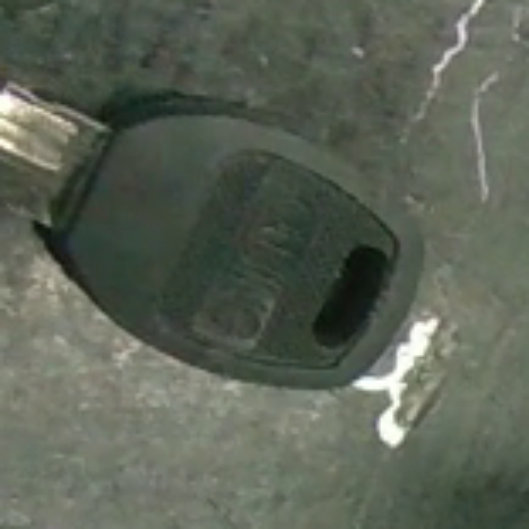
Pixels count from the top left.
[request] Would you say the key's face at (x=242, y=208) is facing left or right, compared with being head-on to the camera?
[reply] Right
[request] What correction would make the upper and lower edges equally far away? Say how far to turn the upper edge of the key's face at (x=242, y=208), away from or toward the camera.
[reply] Turn it away from the camera by 17 deg
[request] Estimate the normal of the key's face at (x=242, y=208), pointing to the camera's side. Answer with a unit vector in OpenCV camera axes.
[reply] [0.21, 0.31, -0.93]
